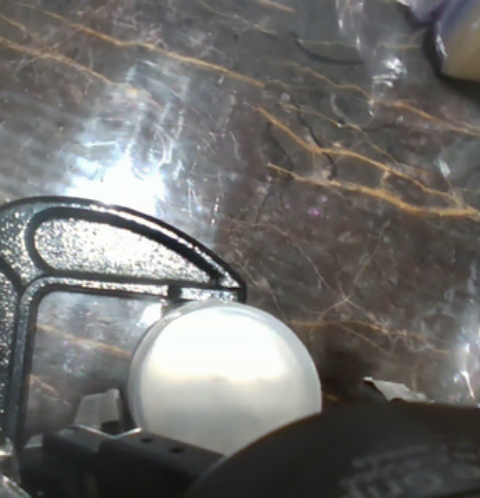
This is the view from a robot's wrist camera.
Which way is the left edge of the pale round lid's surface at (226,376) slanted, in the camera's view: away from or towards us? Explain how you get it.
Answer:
Normal (right, down, forward): [0.19, -0.13, -0.97]
Result: towards
